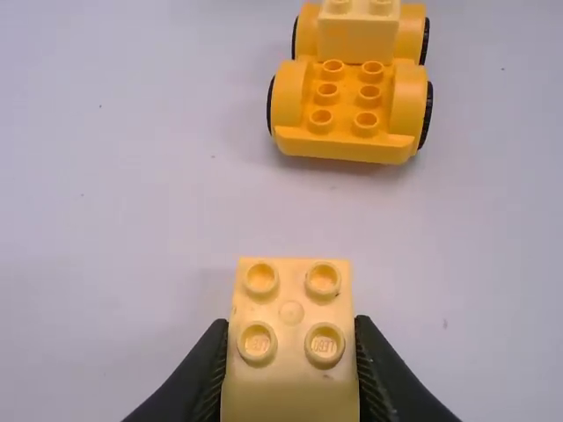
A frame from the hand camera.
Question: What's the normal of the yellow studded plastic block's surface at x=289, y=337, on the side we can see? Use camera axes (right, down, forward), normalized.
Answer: [-0.05, -0.51, -0.86]

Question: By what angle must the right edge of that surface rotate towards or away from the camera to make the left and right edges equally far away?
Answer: Turn it 2 degrees away from the camera

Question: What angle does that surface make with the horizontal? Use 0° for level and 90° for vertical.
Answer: 5 degrees

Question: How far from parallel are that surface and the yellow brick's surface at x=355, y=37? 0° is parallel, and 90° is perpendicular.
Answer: 78 degrees

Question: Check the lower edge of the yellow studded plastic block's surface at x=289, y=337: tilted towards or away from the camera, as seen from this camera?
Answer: Towards

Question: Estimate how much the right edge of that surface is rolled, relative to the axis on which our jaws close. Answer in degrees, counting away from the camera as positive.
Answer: -2

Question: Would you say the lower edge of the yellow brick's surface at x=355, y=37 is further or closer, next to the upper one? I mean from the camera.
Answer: Further

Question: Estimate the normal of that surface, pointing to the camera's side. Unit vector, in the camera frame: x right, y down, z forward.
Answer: [-0.24, 0.72, -0.65]

